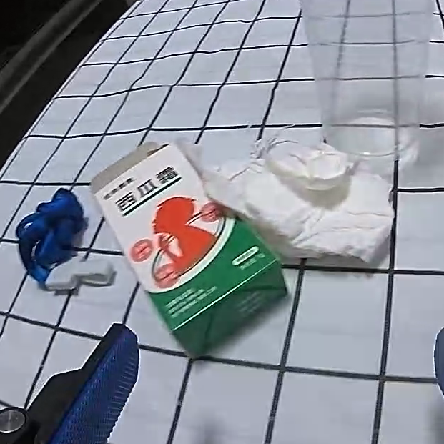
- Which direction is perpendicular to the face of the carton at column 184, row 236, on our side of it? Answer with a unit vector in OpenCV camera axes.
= x=-0.29, y=-0.58, z=-0.76
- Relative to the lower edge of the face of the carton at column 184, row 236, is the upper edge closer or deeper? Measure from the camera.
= deeper
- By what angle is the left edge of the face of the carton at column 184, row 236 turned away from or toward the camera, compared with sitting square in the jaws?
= away by 10 deg
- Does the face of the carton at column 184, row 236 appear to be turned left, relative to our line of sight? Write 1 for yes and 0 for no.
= 1
